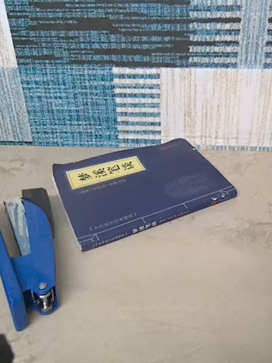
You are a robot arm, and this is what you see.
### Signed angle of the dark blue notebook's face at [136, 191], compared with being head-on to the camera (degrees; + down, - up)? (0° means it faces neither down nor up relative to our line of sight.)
-52

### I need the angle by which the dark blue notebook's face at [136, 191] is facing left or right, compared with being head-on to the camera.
3 degrees left.

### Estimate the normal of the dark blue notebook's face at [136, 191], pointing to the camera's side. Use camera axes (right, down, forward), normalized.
x=-0.03, y=-0.81, z=-0.59

